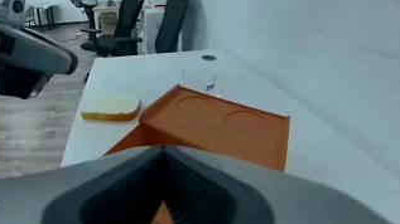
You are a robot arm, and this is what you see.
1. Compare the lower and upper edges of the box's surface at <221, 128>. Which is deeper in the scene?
the upper edge
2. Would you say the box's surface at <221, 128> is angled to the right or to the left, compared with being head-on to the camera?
to the right
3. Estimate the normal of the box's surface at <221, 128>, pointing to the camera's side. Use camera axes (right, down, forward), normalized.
x=0.08, y=-0.79, z=-0.61
